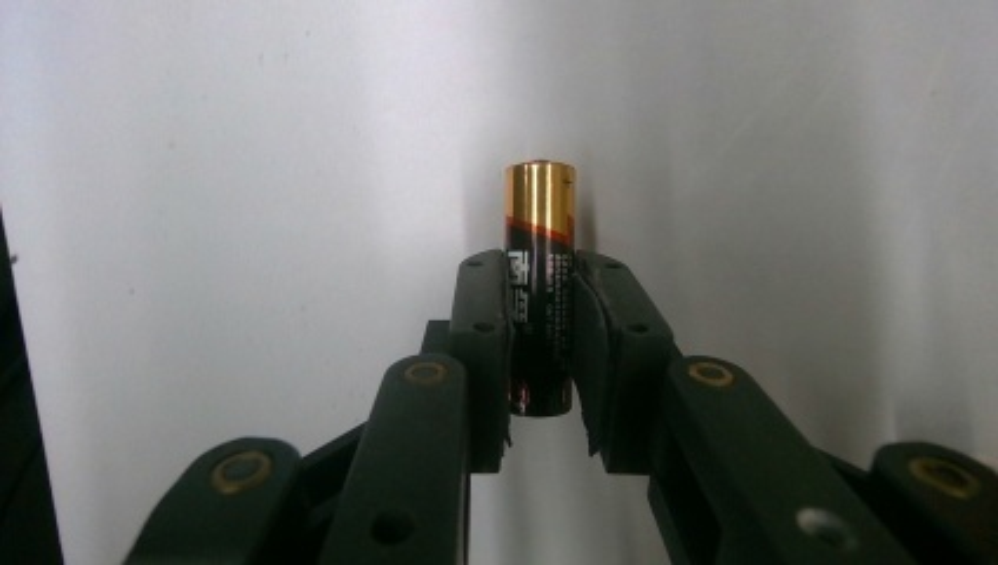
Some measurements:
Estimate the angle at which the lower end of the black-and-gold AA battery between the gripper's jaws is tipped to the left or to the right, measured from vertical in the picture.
left by 1 degree
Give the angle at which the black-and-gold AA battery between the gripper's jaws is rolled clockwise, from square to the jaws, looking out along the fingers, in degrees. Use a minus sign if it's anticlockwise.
0
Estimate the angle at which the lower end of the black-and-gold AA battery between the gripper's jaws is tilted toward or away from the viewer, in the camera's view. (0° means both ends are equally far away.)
away by 10 degrees
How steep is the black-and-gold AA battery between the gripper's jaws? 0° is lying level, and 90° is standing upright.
6 degrees
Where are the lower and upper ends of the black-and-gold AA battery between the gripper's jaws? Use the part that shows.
x=539, y=415 and x=542, y=160
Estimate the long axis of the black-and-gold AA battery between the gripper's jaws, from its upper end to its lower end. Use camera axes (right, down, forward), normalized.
(0.00, 0.99, 0.15)
